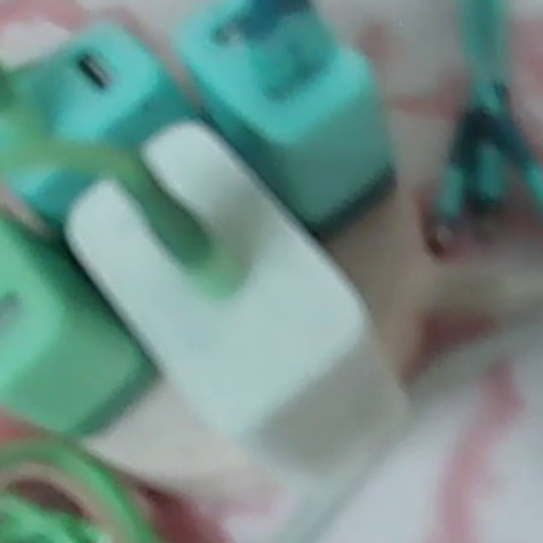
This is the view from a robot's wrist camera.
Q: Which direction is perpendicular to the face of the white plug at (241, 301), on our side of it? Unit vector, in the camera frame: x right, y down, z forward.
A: (-0.22, -0.29, -0.93)
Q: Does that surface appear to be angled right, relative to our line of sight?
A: No.
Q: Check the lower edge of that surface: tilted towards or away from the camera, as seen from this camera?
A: Towards.
